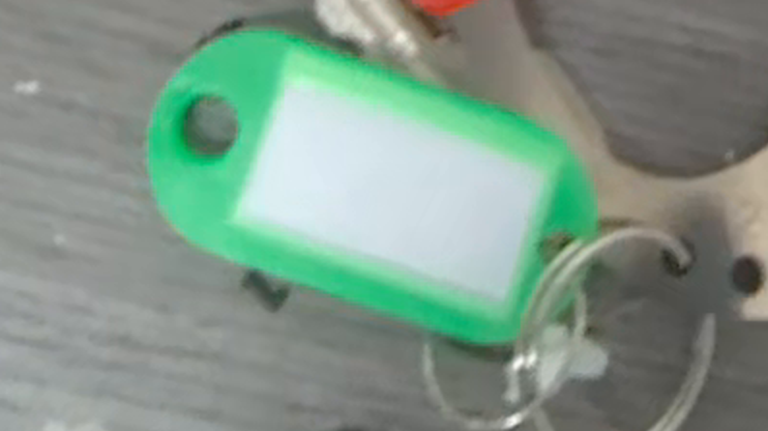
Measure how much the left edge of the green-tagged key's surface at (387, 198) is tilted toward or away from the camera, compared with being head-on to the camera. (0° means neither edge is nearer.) 3 degrees away
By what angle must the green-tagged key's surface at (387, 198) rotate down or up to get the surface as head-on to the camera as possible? turn it 6 degrees up
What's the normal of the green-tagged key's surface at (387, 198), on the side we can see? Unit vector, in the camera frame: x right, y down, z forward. [-0.05, 0.12, -0.99]
